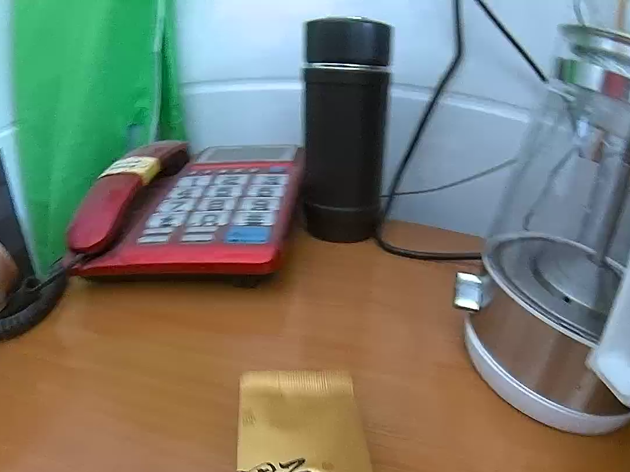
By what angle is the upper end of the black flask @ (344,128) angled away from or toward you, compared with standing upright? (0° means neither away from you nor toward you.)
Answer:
1° away.
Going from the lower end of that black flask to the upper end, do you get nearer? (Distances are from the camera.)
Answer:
Yes.
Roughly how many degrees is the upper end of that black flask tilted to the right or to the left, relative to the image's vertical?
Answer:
3° right.
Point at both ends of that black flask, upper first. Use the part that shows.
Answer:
(350,17) and (338,242)
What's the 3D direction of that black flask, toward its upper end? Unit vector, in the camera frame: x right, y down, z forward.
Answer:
[0.03, -0.91, -0.40]
